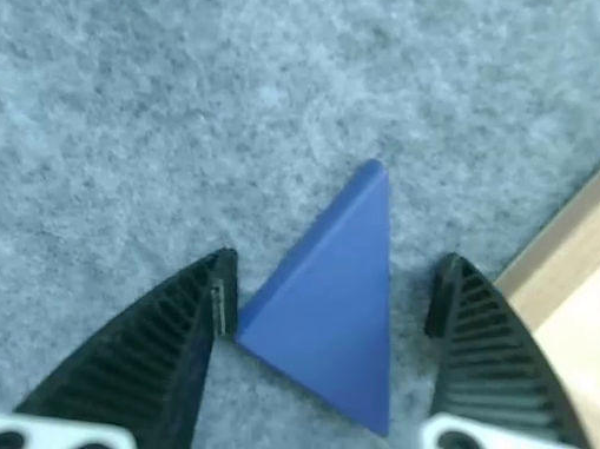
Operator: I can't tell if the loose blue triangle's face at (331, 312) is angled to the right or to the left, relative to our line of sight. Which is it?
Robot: to the right
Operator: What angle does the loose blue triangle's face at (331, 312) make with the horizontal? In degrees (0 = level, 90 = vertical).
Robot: 7°
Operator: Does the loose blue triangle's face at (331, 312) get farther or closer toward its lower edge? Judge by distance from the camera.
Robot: farther
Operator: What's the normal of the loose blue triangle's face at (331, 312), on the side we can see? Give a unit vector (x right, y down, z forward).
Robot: x=0.08, y=0.34, z=-0.94
